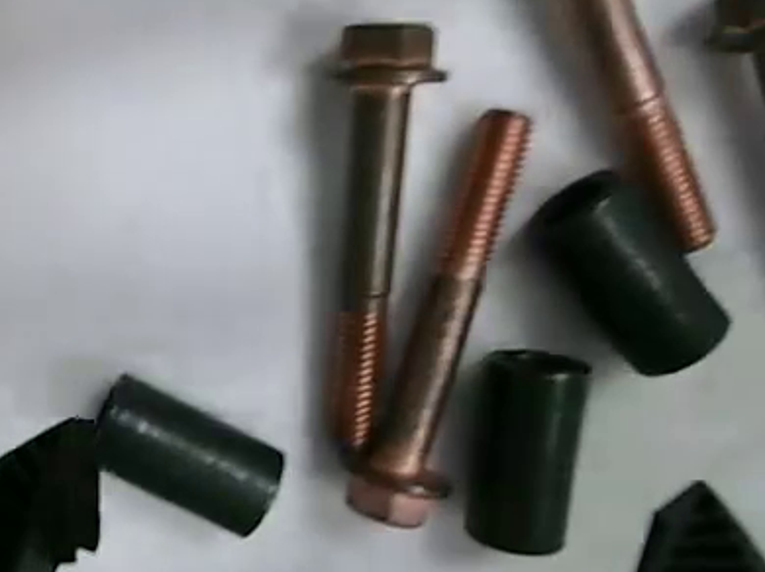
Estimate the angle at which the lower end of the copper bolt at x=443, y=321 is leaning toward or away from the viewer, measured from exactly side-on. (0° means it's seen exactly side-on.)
toward the viewer by 1°
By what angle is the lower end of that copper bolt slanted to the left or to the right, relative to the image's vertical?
to the left by 18°
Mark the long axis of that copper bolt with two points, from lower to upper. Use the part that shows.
x=379, y=520 and x=512, y=112
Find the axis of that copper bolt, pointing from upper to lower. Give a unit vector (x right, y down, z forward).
[-0.29, 0.96, -0.03]
